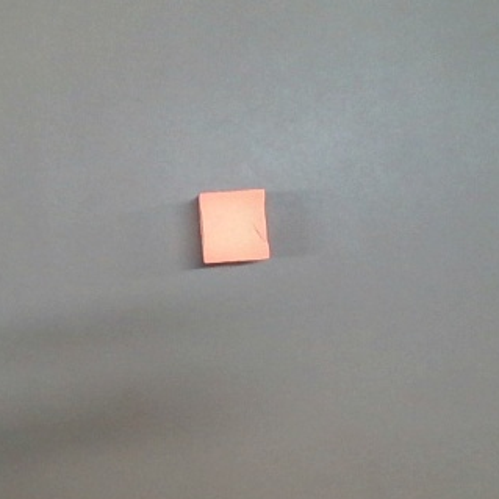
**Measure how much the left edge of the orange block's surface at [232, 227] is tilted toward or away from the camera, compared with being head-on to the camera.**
toward by 2°

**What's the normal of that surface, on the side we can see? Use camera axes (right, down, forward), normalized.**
[0.06, 0.02, -1.00]

